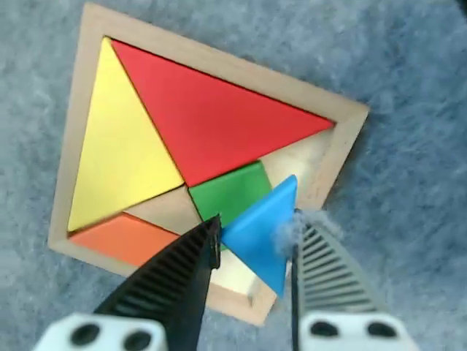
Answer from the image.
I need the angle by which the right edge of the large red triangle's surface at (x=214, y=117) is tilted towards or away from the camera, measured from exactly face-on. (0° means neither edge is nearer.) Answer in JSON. {"direction": "towards", "degrees": 10}
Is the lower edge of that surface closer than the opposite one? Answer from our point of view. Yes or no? No
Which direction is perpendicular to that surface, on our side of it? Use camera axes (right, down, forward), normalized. (-0.11, 0.33, -0.94)
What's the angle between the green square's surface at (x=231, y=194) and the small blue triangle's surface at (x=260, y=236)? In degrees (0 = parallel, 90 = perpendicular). 8 degrees
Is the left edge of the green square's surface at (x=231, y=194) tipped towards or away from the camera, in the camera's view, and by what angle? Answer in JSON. {"direction": "away", "degrees": 4}
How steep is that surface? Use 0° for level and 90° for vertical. 5 degrees
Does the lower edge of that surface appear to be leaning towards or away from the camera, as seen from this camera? Away
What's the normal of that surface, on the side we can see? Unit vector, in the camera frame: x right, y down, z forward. (-0.05, 0.37, -0.93)
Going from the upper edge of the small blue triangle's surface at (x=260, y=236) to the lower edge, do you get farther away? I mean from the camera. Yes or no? Yes
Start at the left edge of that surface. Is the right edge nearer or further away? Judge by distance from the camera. Further away
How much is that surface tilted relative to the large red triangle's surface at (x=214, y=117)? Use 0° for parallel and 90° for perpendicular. 12 degrees
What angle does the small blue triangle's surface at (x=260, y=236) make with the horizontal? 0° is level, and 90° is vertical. 13 degrees
